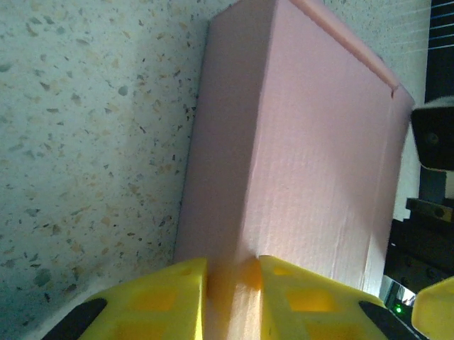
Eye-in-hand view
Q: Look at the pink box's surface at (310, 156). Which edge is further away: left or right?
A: Right.
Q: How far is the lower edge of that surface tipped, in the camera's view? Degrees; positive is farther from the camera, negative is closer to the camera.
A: 5
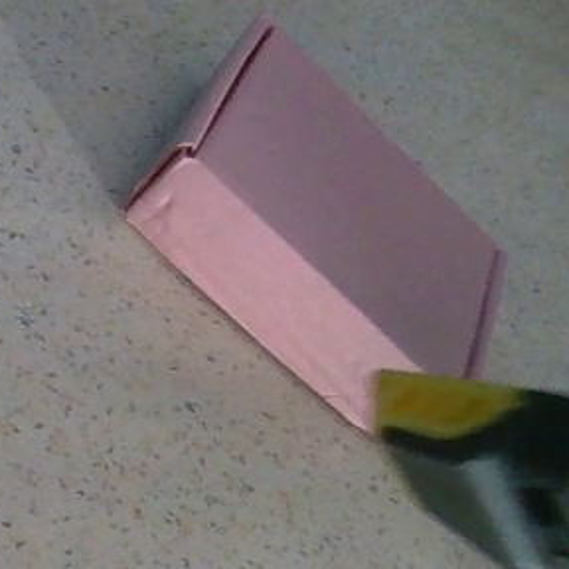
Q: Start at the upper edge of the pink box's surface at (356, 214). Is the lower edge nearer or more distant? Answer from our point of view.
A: Nearer.
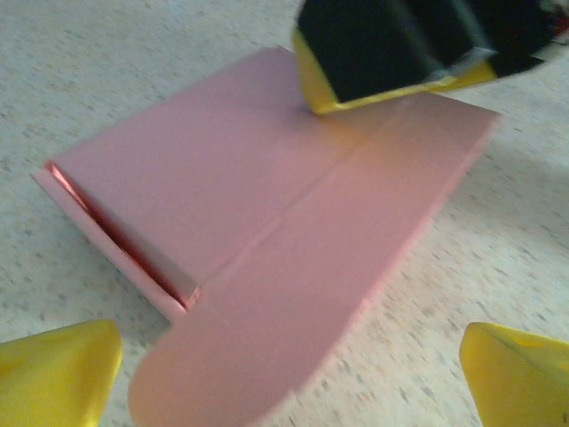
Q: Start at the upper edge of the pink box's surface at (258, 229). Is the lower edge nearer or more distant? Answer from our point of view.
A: Nearer.
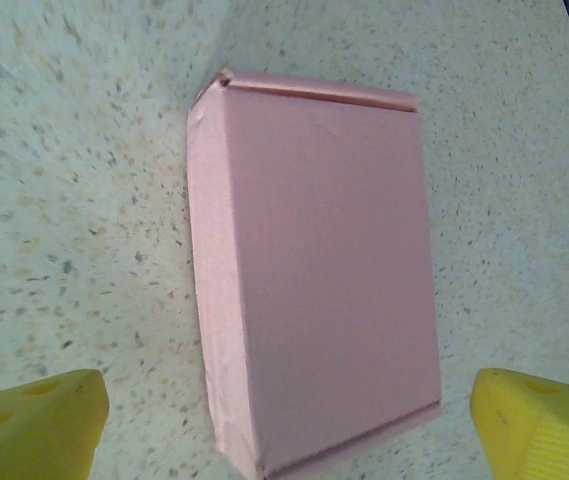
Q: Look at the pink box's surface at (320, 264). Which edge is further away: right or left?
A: Right.
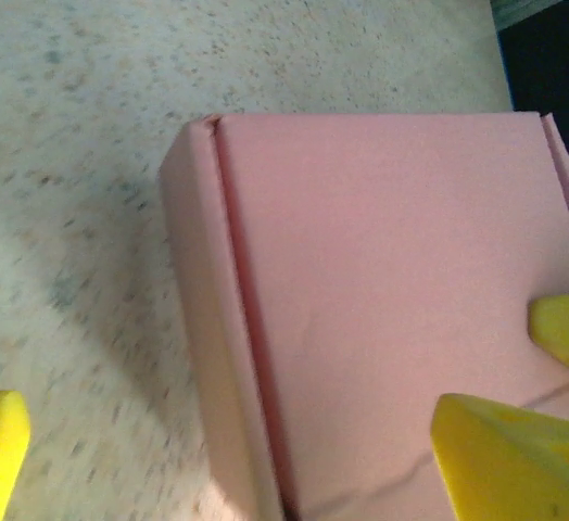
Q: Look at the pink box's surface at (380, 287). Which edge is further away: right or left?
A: Right.
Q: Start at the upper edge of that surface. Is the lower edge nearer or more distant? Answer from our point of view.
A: Nearer.
